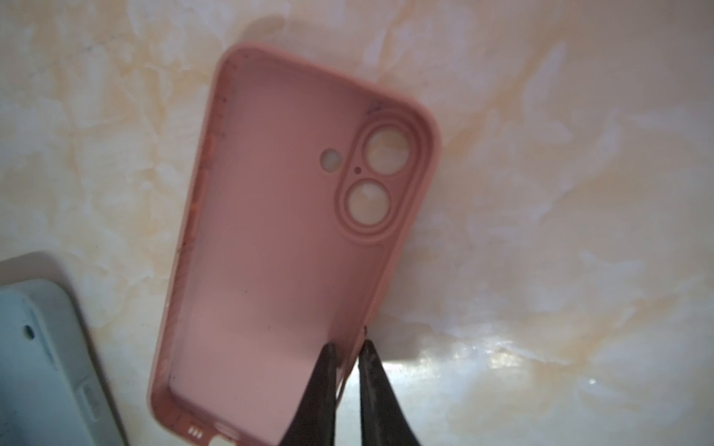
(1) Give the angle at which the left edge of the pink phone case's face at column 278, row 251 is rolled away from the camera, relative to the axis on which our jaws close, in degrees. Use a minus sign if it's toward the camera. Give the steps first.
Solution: Normal (right, down, forward): x=-0.11, y=0.20, z=-0.97
Line between the fingertips: x=1.00, y=0.00, z=0.05
Result: 9
